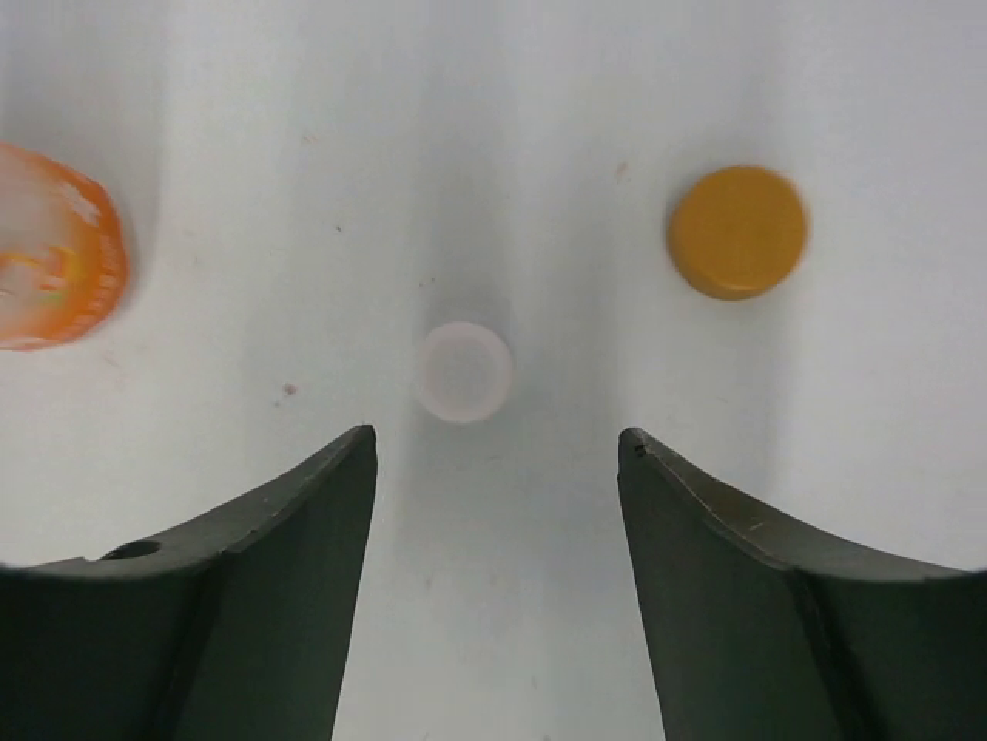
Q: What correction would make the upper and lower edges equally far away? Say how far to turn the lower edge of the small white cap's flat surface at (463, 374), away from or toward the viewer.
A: 0 degrees
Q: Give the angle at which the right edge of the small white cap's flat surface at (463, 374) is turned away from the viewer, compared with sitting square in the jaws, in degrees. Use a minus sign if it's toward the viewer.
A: -8
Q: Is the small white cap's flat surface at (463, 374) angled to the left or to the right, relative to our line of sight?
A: left
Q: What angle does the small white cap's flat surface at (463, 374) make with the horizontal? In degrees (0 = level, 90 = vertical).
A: 3 degrees
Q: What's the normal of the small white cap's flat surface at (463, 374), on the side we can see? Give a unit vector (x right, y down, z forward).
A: (-0.16, 0.00, -0.99)
